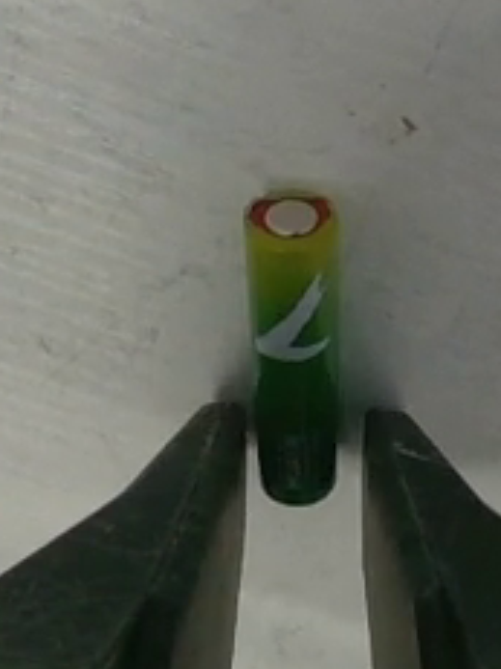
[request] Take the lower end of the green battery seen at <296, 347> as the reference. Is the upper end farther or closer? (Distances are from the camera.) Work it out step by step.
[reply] Ends: upper <292, 192>; lower <300, 505>
Axis, lower to upper (right, down, forward): [-0.05, -0.75, -0.66]
Result: closer
